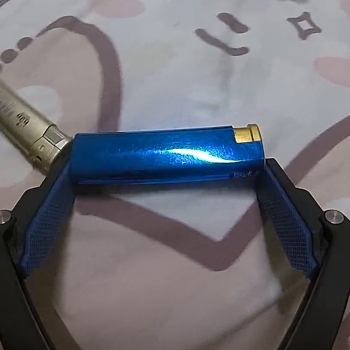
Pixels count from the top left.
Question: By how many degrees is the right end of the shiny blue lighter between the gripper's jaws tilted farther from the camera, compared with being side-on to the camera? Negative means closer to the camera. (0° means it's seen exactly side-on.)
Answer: -1

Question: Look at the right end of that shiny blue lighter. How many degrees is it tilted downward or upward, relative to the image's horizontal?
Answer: Up by 2 deg.

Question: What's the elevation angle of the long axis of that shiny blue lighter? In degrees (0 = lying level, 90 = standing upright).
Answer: 2 deg.

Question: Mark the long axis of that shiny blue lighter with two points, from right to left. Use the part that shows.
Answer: column 264, row 151 and column 68, row 158

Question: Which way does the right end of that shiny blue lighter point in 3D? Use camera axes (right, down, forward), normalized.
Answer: x=1.00, y=-0.04, z=0.01

